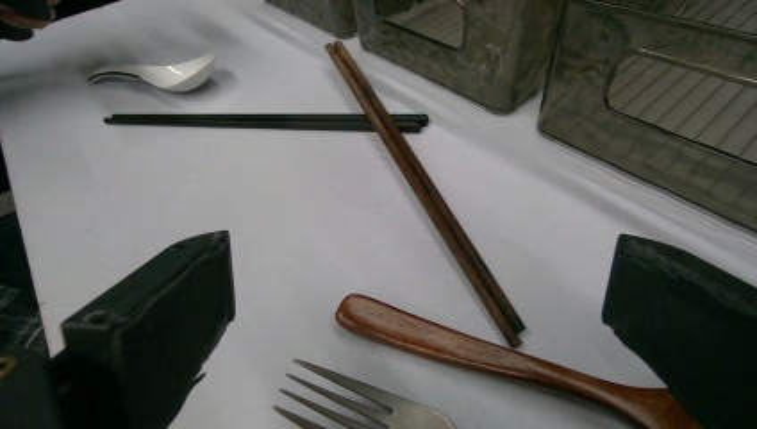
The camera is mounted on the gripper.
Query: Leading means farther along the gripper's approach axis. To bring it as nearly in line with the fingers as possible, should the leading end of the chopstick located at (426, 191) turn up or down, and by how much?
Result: turn it 32° down
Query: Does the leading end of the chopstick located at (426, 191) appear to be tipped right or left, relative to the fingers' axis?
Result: left
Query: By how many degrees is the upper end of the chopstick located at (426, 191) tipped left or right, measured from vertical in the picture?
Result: 32° left
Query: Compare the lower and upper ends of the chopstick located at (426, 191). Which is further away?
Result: upper
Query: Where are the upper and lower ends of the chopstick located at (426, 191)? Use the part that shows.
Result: (331, 42) and (522, 342)
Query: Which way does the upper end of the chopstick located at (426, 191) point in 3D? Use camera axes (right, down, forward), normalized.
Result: (-0.36, -0.72, 0.60)
